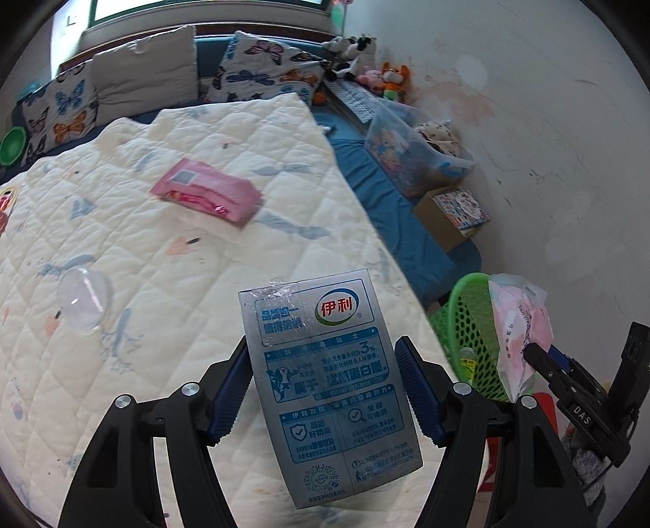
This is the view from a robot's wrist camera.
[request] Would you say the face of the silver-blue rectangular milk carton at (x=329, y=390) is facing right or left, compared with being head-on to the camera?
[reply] right
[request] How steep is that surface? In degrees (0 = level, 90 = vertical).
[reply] 10 degrees
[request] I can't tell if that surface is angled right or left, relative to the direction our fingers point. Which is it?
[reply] right
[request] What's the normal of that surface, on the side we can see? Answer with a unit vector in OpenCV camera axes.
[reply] x=0.17, y=-0.43, z=-0.89
